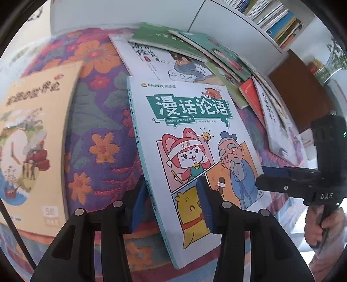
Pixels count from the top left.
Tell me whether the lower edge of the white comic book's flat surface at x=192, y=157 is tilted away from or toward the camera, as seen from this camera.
Toward.
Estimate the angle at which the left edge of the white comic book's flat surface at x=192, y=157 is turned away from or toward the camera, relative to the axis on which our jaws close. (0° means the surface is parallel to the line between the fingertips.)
20 deg toward.
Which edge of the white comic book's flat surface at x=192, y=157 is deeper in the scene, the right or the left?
Right.
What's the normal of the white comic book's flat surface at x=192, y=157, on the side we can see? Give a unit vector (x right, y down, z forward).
[0.36, -0.40, -0.84]
